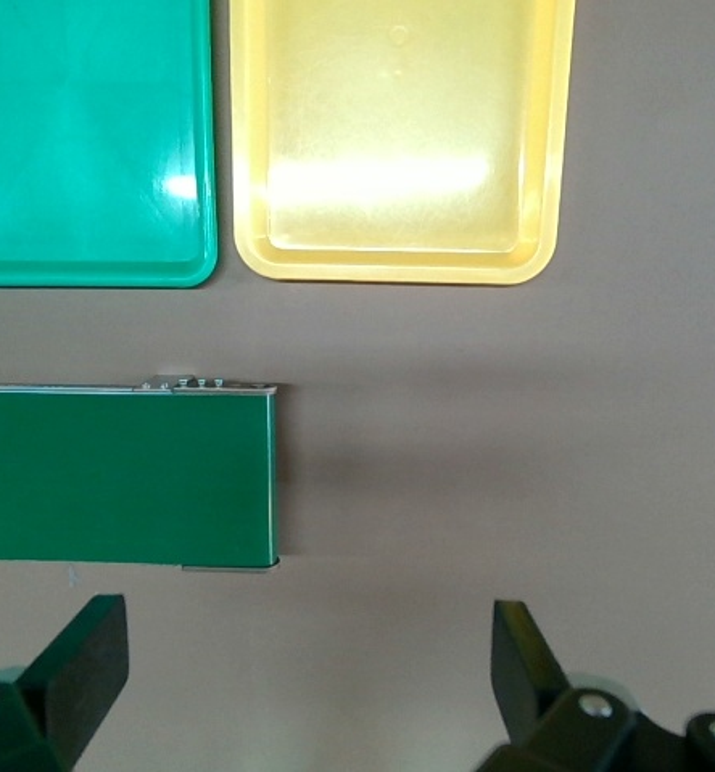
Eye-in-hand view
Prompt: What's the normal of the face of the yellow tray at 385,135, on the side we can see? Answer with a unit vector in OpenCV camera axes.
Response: [-0.03, 0.21, -0.98]

